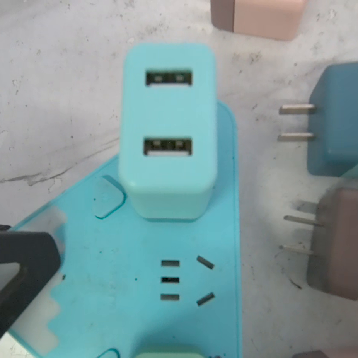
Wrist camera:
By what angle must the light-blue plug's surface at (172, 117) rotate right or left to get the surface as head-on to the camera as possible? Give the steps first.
Normal (right, down, forward): (-0.01, -0.29, -0.96)
Result: Turn it 2 deg right.
